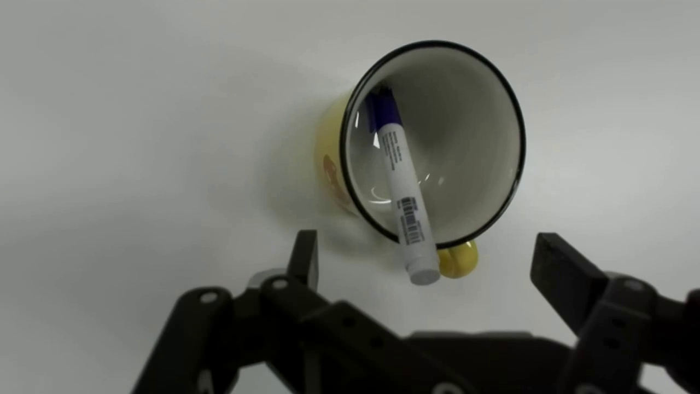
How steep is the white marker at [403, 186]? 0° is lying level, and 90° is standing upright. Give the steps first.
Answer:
Ends: upper [380, 87]; lower [427, 284]
Axis, lower to upper (right, down, forward): (-0.10, -0.77, 0.62)
Up: (0.28, 0.08, -0.96)
Result: 43 degrees.
